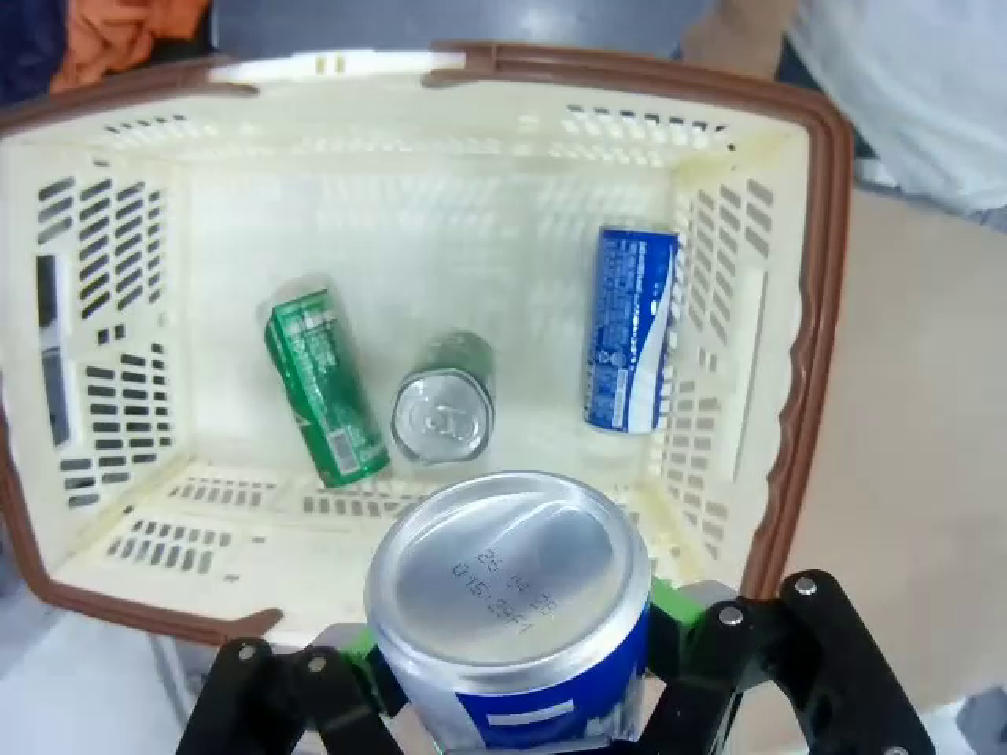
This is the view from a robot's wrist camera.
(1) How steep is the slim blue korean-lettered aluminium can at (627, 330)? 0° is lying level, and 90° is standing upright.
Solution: 0°
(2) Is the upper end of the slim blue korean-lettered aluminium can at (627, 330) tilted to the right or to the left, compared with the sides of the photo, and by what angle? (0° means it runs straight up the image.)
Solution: 5° to the right
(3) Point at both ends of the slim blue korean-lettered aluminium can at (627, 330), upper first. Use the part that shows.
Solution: (635, 230) and (616, 431)
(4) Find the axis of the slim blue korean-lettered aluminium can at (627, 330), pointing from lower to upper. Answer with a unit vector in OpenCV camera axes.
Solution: (0.06, -0.97, -0.22)
